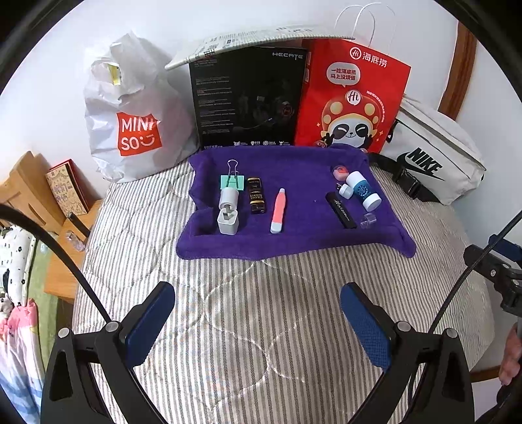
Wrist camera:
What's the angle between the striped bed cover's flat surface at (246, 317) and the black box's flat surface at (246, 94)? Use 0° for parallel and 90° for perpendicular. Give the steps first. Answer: Normal (right, down, forward): x=0.03, y=-0.62, z=-0.79
Other normal: x=0.11, y=0.78, z=-0.62
Result: 90 degrees.
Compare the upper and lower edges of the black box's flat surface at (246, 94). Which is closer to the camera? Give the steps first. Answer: Normal (right, down, forward): x=0.11, y=0.78, z=-0.62
Result: Upper.
